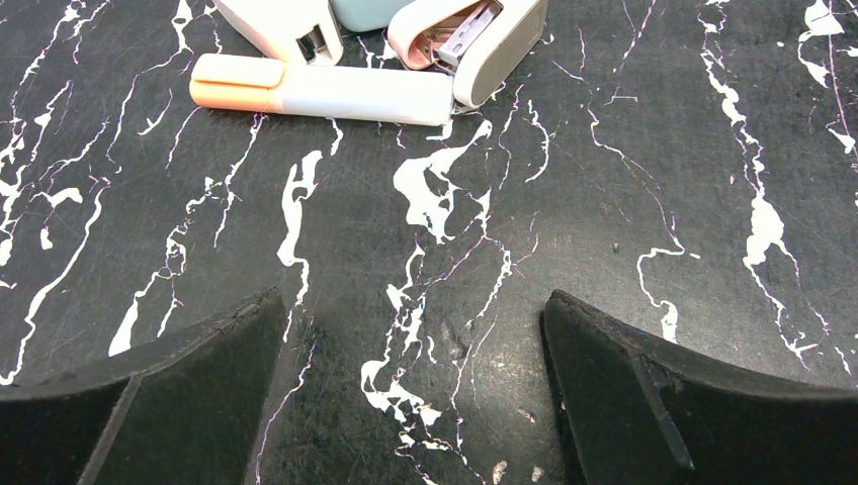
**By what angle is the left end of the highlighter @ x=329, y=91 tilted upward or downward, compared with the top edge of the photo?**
Up by 6 degrees.

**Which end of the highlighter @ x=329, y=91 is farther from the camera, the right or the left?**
Left.

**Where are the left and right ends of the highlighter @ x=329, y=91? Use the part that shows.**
x=189, y=76 and x=453, y=105

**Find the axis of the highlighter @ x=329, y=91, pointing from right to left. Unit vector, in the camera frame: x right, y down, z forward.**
(-0.99, -0.14, 0.07)

